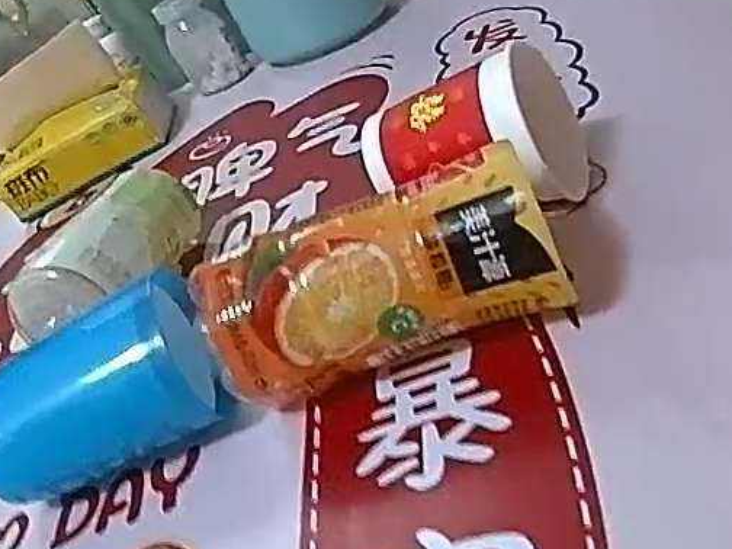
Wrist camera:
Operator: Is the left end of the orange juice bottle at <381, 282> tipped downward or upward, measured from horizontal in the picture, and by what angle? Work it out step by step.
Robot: Ends: left <218, 355>; right <545, 215>
Result: 23 deg down
